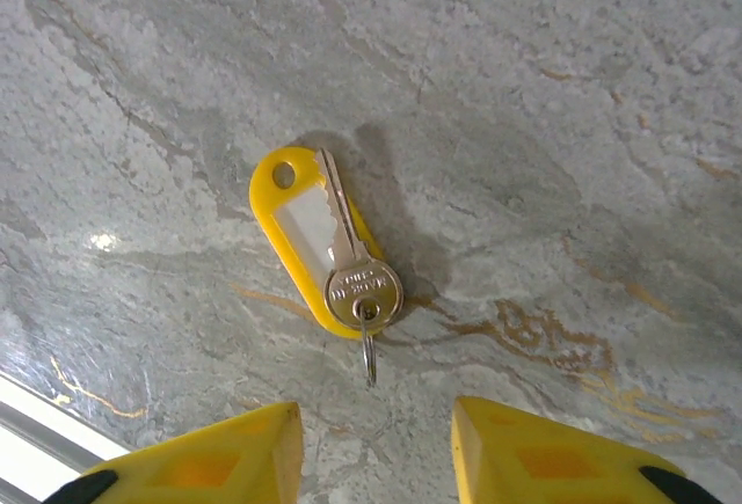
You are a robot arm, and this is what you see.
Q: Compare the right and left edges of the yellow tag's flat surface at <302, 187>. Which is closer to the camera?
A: Right.
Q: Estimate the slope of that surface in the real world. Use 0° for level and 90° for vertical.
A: 9°.
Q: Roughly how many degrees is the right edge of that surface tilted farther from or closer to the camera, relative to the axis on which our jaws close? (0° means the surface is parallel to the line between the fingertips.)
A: Closer by 6°.
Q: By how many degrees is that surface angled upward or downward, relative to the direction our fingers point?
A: Up by 12°.
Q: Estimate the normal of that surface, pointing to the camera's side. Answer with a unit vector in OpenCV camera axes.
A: x=-0.11, y=0.22, z=-0.97
